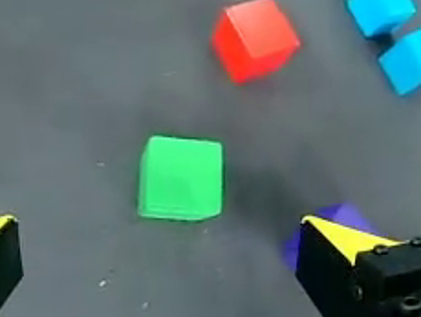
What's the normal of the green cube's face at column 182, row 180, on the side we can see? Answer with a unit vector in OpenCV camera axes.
x=0.25, y=-0.23, z=-0.94
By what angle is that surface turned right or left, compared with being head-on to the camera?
right by 11 degrees
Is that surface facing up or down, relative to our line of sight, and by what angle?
up by 10 degrees
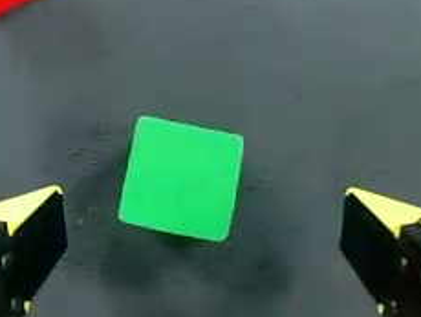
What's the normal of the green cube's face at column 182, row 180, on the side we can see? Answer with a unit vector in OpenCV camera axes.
x=0.08, y=-0.05, z=-1.00
